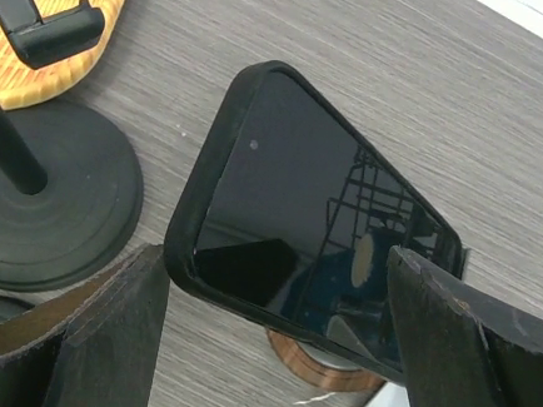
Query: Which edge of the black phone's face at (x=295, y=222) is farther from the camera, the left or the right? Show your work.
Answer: Normal (right, down, forward): (0.63, 0.01, -0.77)
Result: the right edge
